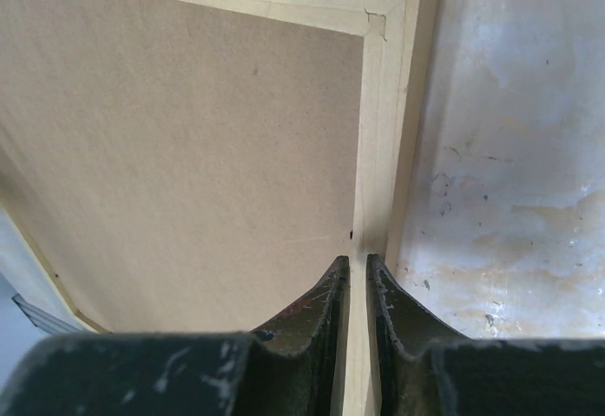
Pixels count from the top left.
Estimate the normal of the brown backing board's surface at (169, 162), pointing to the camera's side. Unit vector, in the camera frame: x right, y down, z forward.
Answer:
(-0.57, 0.51, -0.65)
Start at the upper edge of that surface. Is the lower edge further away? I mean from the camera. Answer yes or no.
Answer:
yes
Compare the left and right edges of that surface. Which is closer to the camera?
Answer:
the right edge
